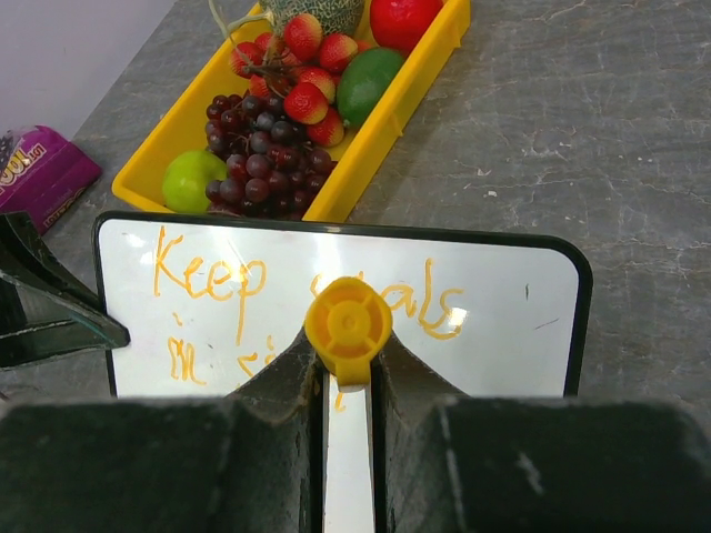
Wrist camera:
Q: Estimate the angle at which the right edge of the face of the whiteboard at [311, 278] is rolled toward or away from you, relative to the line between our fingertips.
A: Toward by 21°
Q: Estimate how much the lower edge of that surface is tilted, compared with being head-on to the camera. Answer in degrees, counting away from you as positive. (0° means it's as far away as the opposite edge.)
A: 13
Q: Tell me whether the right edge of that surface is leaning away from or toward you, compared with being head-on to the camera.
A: Toward
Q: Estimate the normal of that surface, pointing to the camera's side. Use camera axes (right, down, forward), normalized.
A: (-0.34, 0.18, -0.92)
